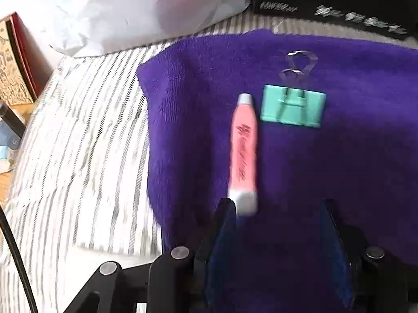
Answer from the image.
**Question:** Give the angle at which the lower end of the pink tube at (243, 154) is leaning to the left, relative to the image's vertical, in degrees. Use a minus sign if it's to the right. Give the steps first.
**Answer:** Ends: lower (242, 216); upper (246, 93)
Result: 2

